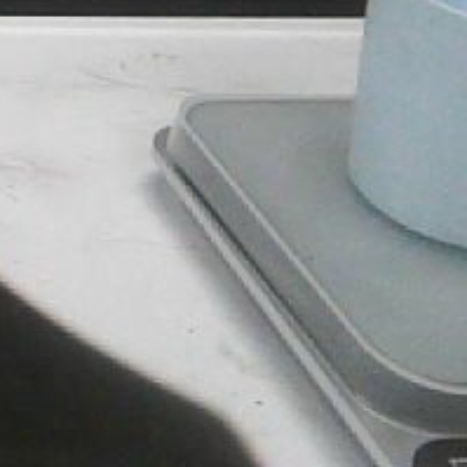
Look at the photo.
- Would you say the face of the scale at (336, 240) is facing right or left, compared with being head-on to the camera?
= right
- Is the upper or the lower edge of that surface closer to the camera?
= lower
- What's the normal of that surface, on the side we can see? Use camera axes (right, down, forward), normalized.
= [0.23, -0.79, -0.57]
